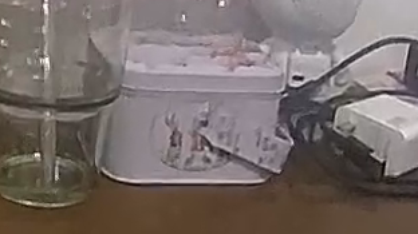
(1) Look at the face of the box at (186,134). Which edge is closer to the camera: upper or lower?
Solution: upper
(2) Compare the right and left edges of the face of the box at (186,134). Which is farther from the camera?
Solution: right
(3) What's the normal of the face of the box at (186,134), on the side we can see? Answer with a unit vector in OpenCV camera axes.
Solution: x=0.31, y=0.26, z=-0.91
